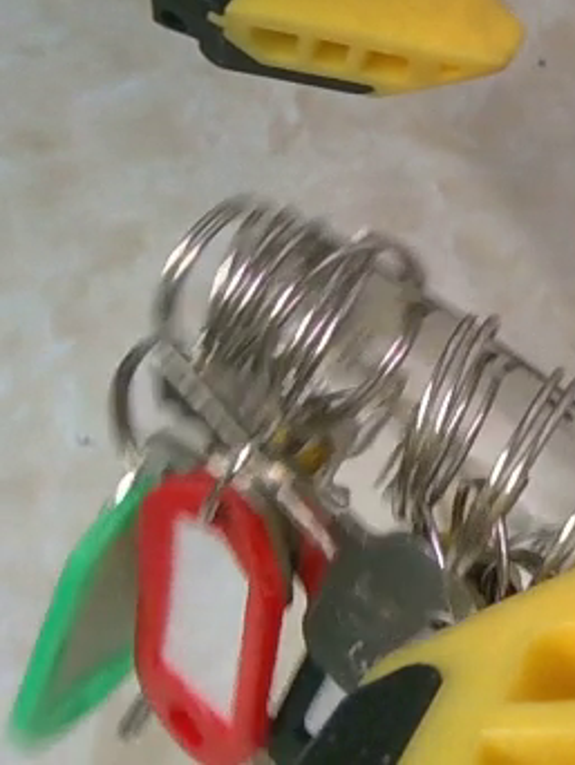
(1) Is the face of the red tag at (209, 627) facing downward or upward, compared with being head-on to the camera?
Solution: down
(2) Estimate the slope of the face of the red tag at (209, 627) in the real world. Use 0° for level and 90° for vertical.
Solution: 64°
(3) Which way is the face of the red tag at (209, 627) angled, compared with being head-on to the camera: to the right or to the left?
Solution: left
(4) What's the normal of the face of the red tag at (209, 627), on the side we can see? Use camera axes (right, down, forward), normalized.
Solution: [-0.66, 0.34, -0.67]
